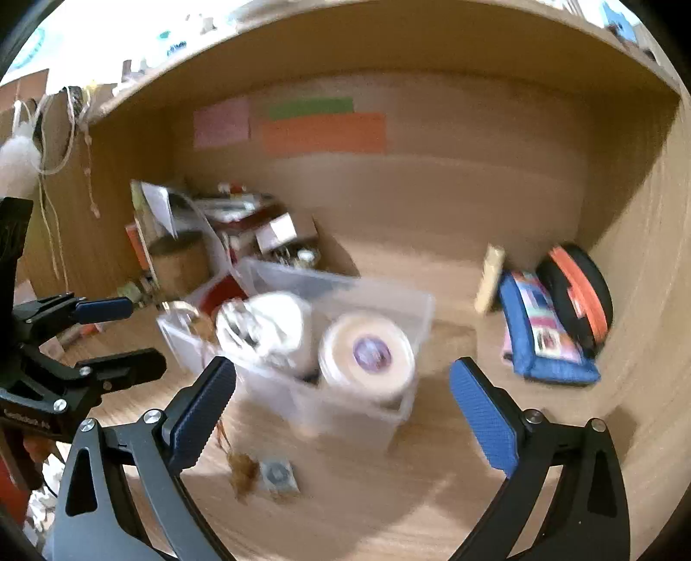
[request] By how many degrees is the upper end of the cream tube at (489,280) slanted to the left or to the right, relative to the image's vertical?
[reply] 16 deg to the right
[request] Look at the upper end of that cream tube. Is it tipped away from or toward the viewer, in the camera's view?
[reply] toward the viewer
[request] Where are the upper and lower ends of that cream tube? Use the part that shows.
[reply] (498,245) and (479,314)
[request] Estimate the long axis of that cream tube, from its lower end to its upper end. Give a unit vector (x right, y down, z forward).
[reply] [-0.01, -0.85, -0.52]
